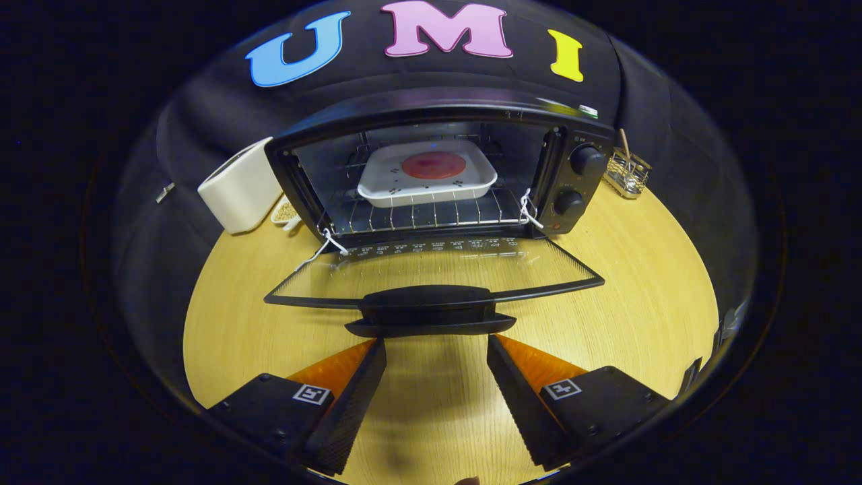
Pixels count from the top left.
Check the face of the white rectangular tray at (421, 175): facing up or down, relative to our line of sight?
Up.
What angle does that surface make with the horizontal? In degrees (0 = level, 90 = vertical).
4°.
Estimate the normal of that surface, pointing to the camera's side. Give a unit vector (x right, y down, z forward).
[-0.08, -0.58, -0.81]
